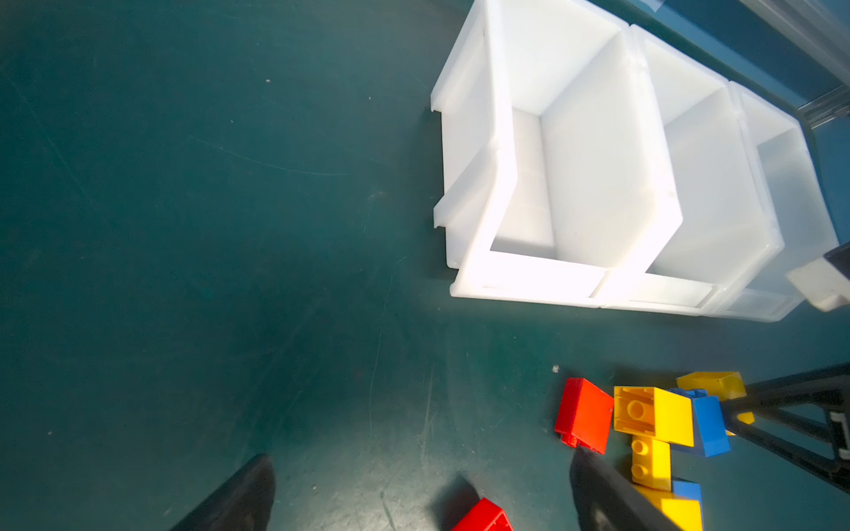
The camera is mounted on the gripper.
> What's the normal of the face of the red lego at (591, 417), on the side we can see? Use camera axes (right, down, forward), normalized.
[0.36, -0.26, -0.89]
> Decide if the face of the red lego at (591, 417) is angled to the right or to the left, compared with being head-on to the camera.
right
